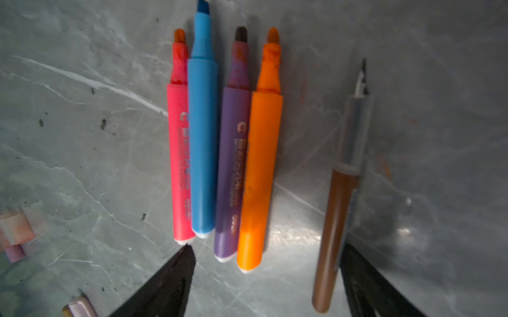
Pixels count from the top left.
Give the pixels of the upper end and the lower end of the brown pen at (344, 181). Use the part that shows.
(368, 58) and (319, 312)
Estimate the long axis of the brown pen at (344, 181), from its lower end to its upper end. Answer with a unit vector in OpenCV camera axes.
[0.13, -0.98, -0.17]
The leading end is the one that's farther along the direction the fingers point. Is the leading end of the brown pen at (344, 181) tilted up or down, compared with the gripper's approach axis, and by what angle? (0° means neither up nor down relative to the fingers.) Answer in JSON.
{"direction": "up", "degrees": 71}
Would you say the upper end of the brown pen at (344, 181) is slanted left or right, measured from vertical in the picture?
right
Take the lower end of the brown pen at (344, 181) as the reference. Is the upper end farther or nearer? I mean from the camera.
nearer
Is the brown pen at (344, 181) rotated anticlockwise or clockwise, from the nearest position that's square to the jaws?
clockwise
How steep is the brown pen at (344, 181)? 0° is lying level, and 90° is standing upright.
8 degrees
